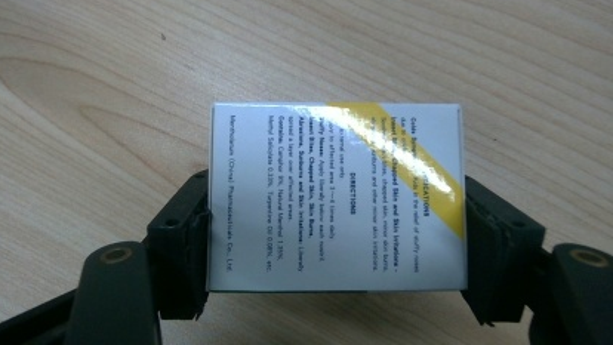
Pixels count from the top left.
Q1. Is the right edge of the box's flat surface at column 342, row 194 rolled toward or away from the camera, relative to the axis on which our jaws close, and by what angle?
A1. 1° toward

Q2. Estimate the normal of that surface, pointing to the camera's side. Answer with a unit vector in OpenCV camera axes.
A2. (0.02, -0.02, -1.00)

